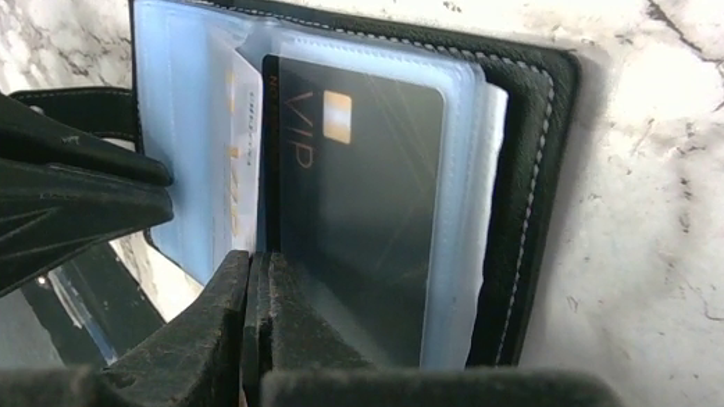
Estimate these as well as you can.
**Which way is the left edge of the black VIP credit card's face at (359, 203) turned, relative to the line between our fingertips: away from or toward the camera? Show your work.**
Normal (right, down, forward): x=-0.68, y=0.25, z=-0.68
Line between the fingertips: x=0.99, y=-0.01, z=0.14
Result: away

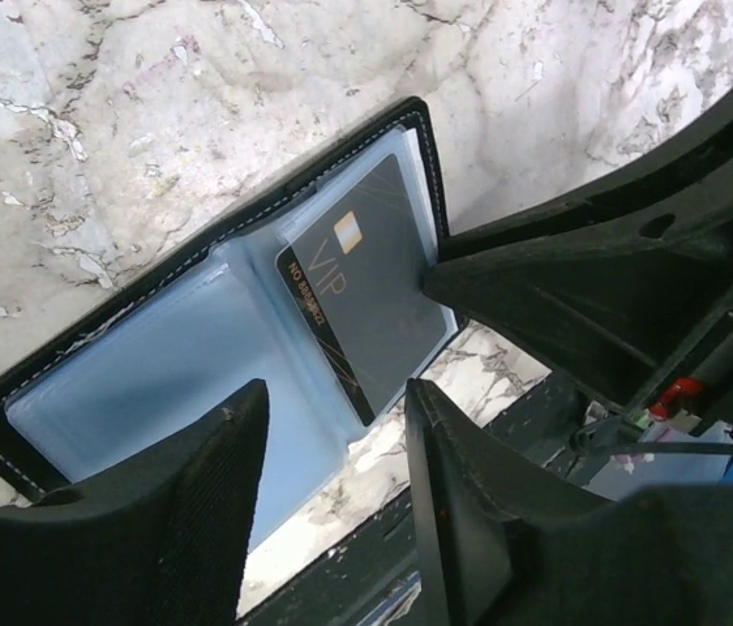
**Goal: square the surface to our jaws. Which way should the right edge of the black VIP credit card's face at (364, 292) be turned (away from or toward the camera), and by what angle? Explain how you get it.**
Normal (right, down, forward): x=0.68, y=0.32, z=-0.66
Line between the fingertips: x=1.00, y=0.00, z=0.02
Result: turn it toward the camera by 42°

